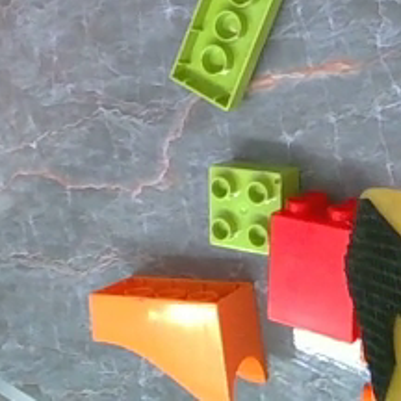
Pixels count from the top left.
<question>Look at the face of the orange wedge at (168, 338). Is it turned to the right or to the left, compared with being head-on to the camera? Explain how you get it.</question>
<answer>Normal (right, down, forward): [-0.51, 0.18, -0.84]
Result: to the left</answer>
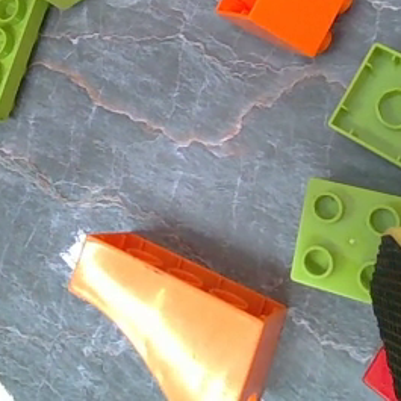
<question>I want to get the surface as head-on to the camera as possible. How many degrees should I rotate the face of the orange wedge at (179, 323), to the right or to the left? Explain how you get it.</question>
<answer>Normal (right, down, forward): [-0.36, -0.01, -0.93]
Result: turn it to the right by 23 degrees</answer>
